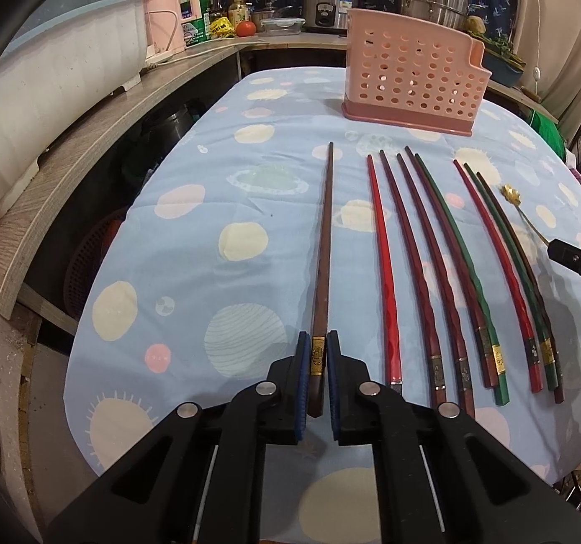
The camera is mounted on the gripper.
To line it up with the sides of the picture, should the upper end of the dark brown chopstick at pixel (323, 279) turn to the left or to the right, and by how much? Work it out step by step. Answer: Ends: upper (330, 142); lower (314, 417)
Result: Turn it 4 degrees to the left.
